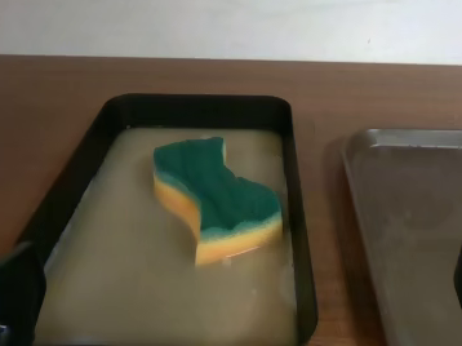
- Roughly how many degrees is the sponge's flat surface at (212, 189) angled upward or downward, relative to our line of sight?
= 48 degrees up
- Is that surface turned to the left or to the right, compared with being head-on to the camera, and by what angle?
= 5 degrees left
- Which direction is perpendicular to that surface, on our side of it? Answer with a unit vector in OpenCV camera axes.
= x=-0.03, y=-0.76, z=-0.64
